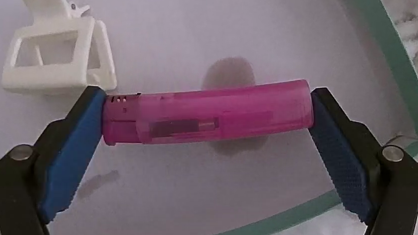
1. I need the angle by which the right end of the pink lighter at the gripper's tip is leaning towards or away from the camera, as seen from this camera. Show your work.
Ends: right 311,103; left 101,120
Axis, left to right (right, down, forward): x=1.00, y=-0.08, z=-0.04
Result: 3° towards.
